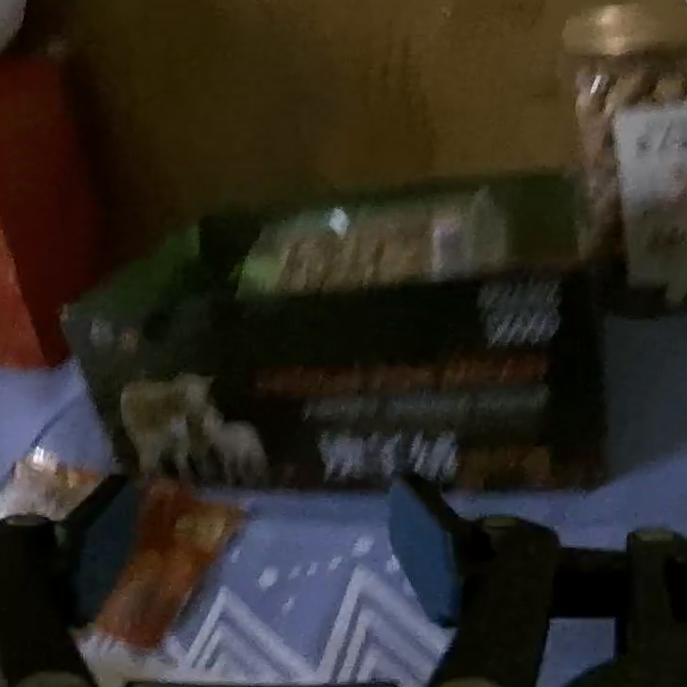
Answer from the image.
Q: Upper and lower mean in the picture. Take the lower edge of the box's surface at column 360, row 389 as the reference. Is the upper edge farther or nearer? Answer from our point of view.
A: Nearer.
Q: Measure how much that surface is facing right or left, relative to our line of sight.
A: 17° left.
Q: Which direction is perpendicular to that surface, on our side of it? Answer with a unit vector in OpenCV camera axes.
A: x=-0.27, y=0.44, z=-0.86
